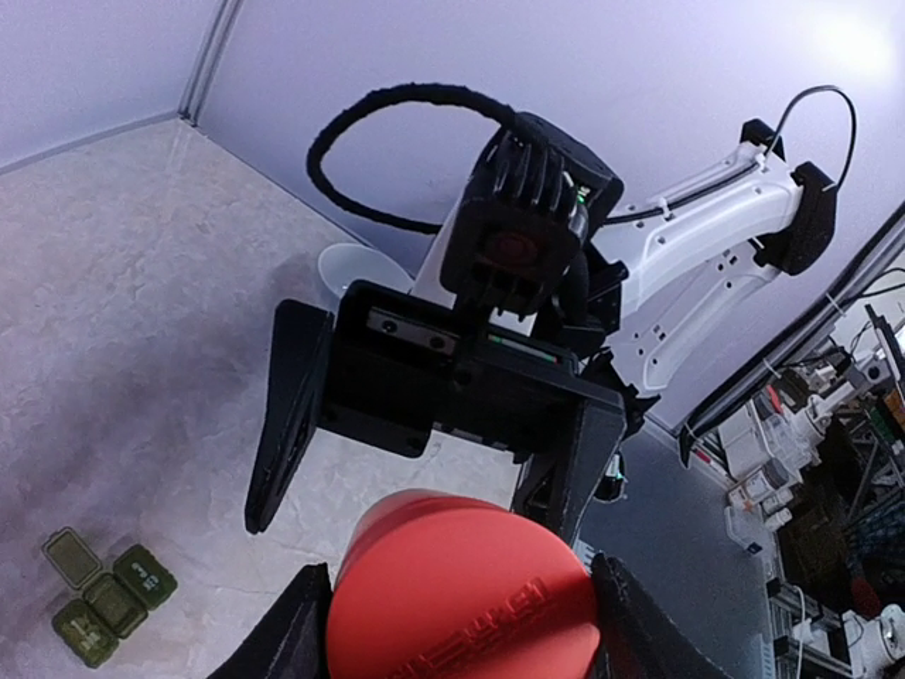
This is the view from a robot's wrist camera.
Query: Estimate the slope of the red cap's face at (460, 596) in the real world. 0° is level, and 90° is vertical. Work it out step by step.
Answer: Normal (right, down, forward): x=0.14, y=-0.34, z=-0.93
Up: x=0.50, y=-0.66, z=-0.56
Result: 35 deg
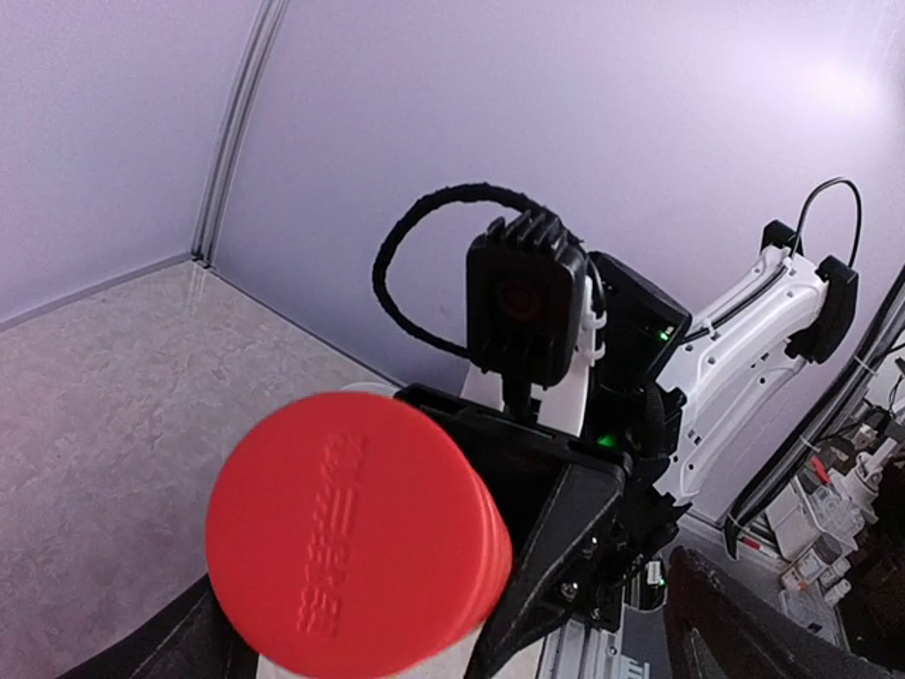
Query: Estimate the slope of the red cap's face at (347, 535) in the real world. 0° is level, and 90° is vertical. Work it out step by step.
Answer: Normal (right, down, forward): x=-0.14, y=-0.43, z=-0.89
Up: x=0.38, y=-0.81, z=-0.45
Result: 46 deg
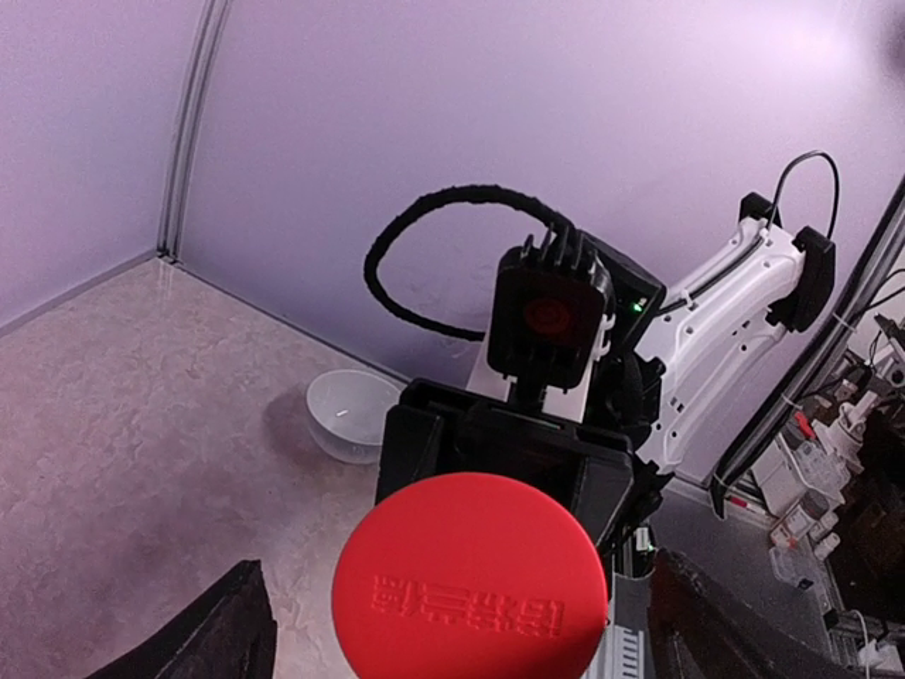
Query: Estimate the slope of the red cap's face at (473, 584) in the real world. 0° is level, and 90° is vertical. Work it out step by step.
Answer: Normal (right, down, forward): x=-0.11, y=-0.28, z=-0.95
Up: x=0.35, y=-0.80, z=-0.49
Result: 50 deg
